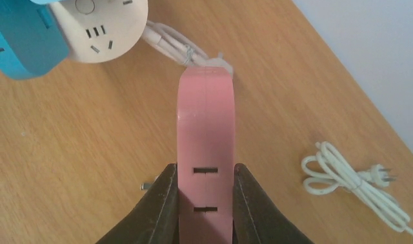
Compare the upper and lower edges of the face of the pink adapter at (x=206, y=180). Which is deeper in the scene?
lower
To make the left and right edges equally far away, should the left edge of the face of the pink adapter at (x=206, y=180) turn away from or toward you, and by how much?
0°
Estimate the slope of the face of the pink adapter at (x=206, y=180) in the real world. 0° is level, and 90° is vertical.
41°
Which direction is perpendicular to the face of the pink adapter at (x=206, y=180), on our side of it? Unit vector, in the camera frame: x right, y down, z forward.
[0.00, 0.30, -0.95]
